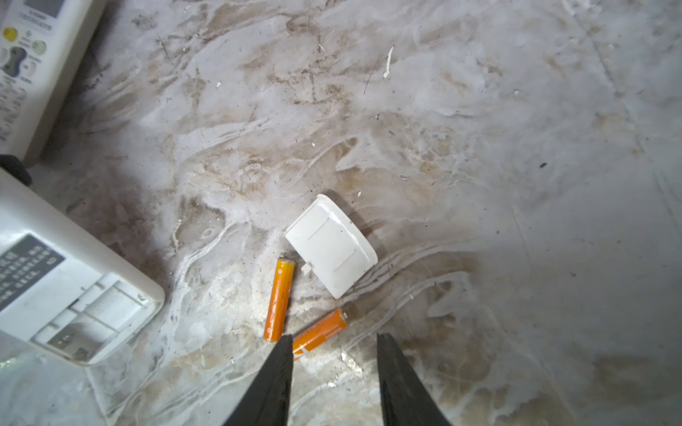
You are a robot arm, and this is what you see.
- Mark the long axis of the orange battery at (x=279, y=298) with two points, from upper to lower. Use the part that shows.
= (x=286, y=259) and (x=272, y=341)
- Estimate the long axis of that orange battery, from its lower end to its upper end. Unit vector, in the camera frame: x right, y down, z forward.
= x=0.18, y=-0.98, z=0.01
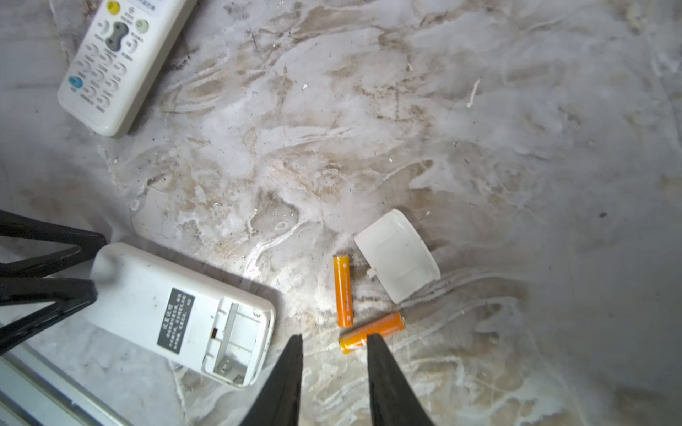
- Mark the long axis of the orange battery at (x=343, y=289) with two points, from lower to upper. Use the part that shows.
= (x=346, y=327) and (x=340, y=254)
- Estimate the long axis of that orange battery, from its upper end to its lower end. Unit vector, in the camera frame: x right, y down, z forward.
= x=0.09, y=1.00, z=0.00
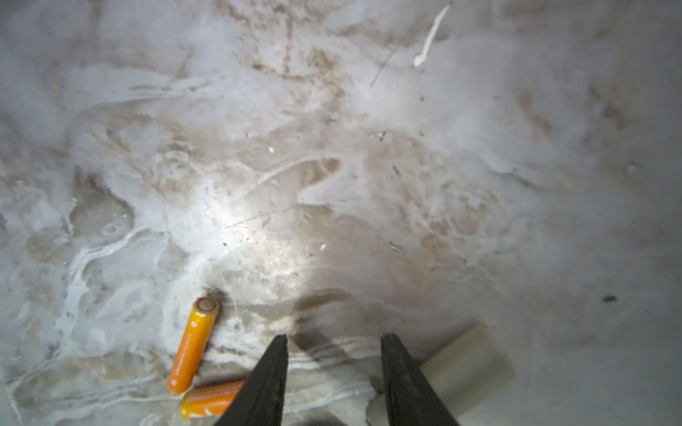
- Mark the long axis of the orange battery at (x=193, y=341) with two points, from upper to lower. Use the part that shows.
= (x=208, y=297) and (x=175, y=393)
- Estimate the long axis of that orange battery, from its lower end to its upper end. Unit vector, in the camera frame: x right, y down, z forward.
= x=0.42, y=-0.88, z=-0.22
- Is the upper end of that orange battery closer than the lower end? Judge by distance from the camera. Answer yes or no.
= yes
